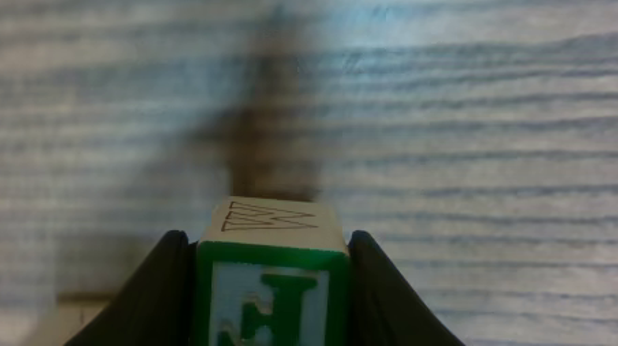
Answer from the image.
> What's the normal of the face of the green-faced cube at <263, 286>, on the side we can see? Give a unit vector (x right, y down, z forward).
(0.04, 0.20, -0.98)
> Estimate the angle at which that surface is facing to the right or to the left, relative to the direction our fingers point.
to the left by 5 degrees
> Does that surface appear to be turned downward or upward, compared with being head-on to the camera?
downward
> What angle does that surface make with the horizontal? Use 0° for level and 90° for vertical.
4 degrees
